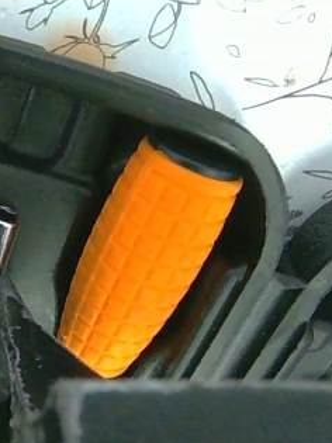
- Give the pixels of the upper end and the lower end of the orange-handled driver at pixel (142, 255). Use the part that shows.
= (197, 141) and (87, 367)
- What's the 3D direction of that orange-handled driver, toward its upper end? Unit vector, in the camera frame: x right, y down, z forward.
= x=0.40, y=-0.85, z=-0.35
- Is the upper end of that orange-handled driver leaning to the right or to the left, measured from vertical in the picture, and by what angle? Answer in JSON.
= {"direction": "right", "degrees": 26}
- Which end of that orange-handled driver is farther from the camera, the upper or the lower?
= the lower end
